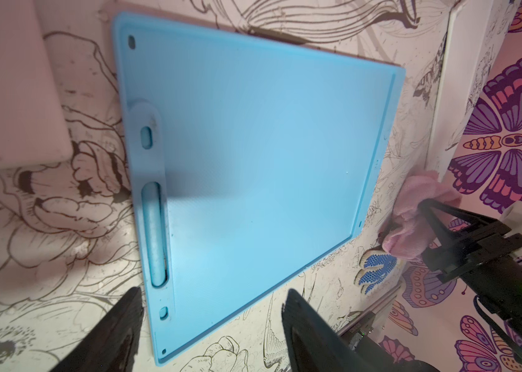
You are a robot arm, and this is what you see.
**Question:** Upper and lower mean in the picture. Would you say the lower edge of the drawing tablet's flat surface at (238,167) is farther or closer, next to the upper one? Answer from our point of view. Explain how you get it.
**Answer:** Normal (right, down, forward): [0.68, 0.32, -0.65]
Result: Farther

